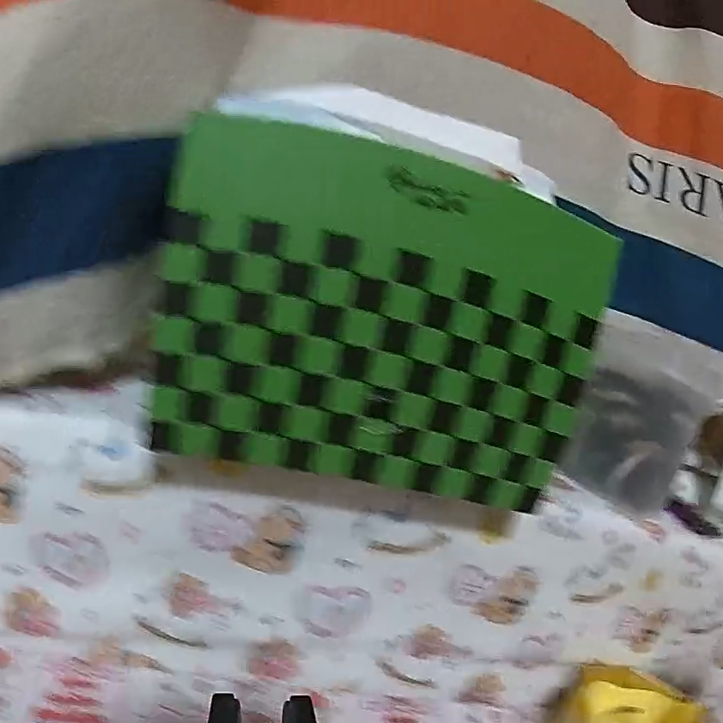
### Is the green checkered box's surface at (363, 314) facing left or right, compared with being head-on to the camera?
right

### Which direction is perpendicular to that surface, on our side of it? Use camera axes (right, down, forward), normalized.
[0.20, 0.18, -0.96]

